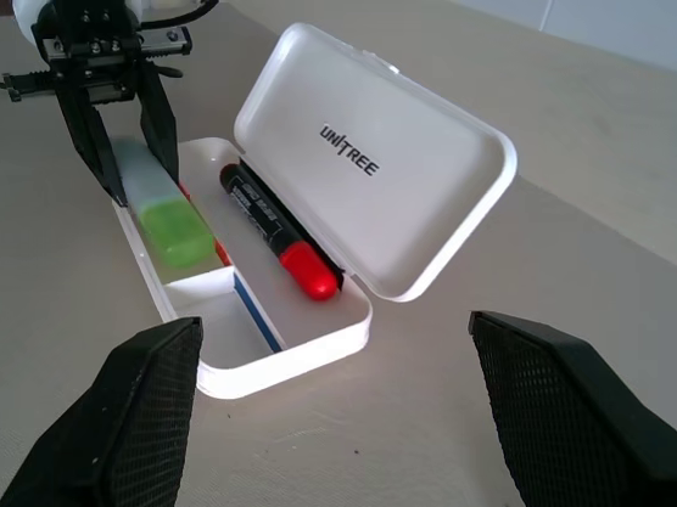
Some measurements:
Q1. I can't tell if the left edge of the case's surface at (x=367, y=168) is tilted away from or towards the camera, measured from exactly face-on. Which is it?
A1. away

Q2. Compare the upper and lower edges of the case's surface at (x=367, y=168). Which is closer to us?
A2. lower

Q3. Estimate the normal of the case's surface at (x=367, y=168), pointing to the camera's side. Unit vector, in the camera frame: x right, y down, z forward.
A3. x=-0.63, y=-0.18, z=-0.76

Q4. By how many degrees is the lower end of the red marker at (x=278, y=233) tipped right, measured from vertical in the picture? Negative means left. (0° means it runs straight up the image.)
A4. 39

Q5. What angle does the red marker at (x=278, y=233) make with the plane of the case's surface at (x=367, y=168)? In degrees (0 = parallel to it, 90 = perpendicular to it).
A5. 1°

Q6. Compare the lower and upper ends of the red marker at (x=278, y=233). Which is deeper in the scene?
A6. upper

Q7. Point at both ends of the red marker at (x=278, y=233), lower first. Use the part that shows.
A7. (x=331, y=297) and (x=224, y=166)

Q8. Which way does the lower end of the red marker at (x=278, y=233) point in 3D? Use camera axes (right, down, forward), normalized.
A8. x=0.53, y=0.60, z=-0.60

